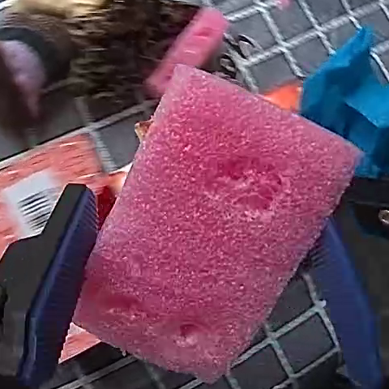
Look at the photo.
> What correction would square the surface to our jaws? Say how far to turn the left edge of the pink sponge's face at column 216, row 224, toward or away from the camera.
0°
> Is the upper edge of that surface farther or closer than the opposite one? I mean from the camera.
Closer
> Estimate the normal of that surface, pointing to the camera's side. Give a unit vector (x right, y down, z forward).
x=0.00, y=0.25, z=-0.97
